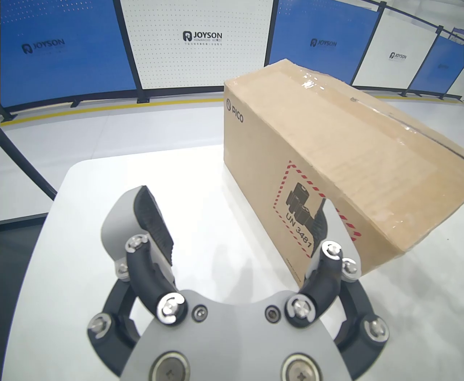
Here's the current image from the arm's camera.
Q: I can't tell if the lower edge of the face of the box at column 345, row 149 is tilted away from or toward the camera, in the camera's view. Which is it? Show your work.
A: Normal (right, down, forward): x=-0.15, y=-0.57, z=-0.81
Result: toward
